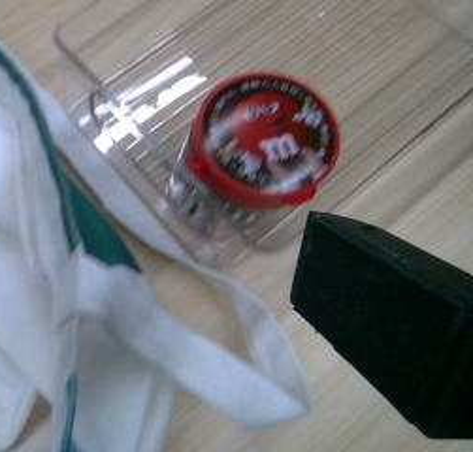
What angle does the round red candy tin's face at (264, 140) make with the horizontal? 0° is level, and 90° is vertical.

6 deg

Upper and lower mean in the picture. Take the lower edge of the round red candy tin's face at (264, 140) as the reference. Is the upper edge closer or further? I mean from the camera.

further

